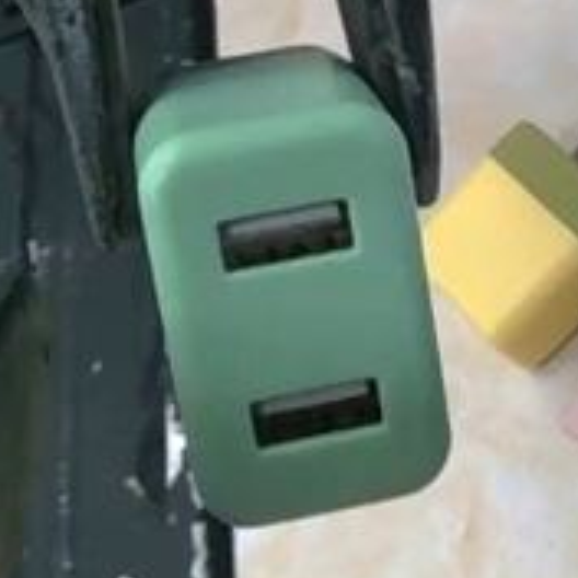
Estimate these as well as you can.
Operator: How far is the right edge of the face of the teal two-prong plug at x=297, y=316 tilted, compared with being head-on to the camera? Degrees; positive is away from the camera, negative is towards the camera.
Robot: 4
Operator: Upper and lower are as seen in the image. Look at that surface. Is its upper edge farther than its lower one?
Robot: No.
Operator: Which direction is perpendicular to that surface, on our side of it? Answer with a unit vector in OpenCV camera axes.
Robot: (0.05, 0.28, -0.96)
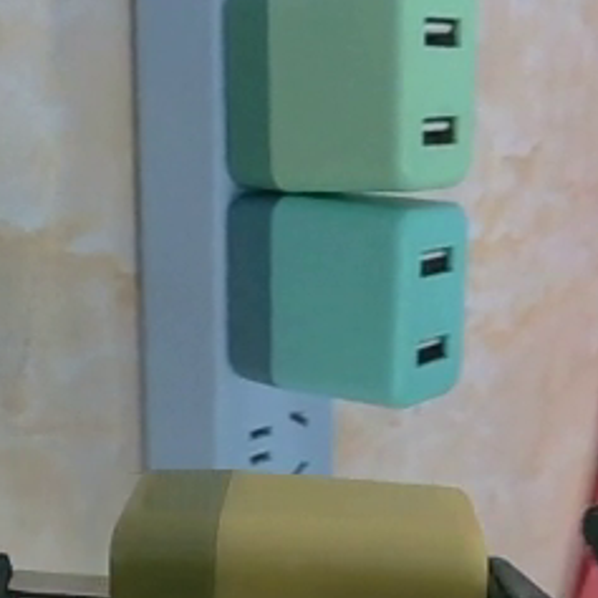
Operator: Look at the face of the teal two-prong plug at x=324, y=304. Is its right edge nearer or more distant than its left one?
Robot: Nearer.
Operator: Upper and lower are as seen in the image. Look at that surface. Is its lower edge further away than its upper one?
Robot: Yes.
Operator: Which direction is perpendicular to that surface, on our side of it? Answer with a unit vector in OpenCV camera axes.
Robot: (-0.62, 0.11, -0.78)
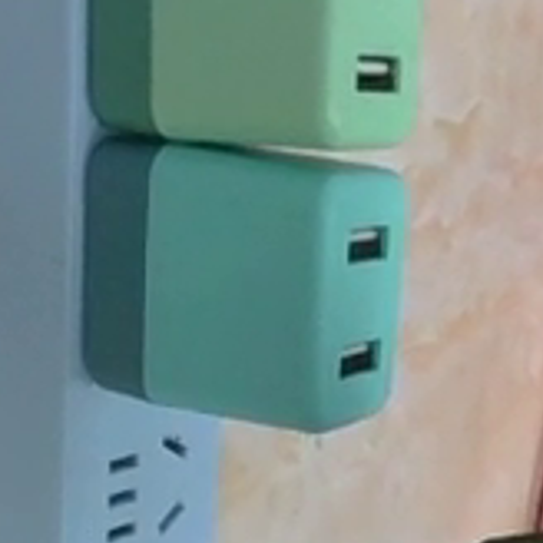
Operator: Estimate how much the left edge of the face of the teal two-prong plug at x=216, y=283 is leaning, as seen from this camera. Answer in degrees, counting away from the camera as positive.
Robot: 35
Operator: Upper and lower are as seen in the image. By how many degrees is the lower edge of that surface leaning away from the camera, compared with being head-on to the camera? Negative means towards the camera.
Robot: 6
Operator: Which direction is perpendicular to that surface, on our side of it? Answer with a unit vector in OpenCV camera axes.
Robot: (-0.54, 0.07, -0.84)
